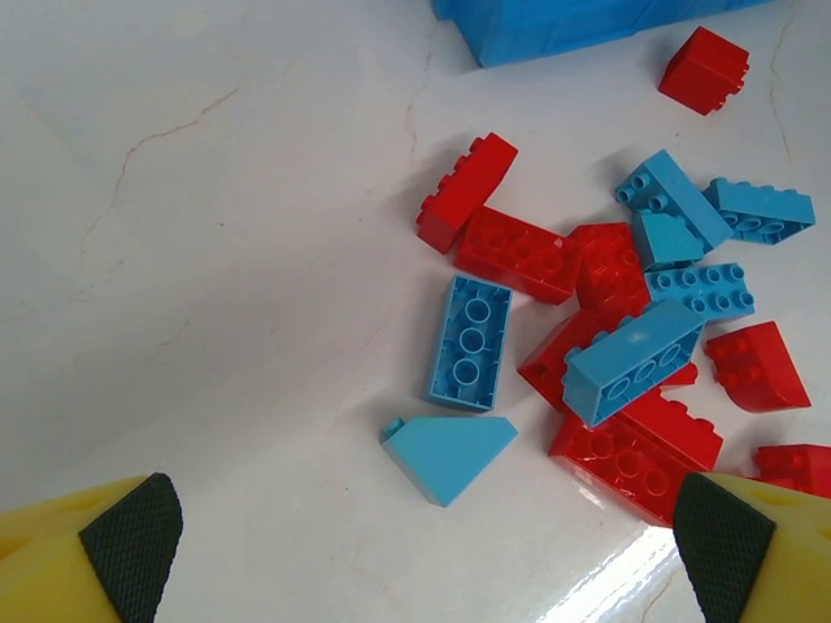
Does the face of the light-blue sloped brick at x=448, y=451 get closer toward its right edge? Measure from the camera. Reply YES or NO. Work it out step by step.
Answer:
Normal (right, down, forward): x=0.15, y=-0.28, z=-0.95
Result: NO
